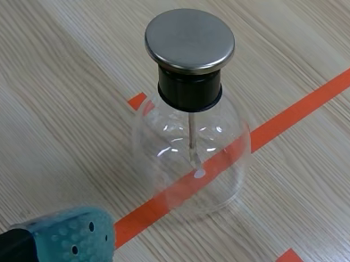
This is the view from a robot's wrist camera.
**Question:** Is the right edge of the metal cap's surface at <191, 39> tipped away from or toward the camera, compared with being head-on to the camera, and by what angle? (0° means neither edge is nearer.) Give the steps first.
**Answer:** Normal (right, down, forward): (-0.09, -0.60, -0.79)
Result: 2° toward the camera.

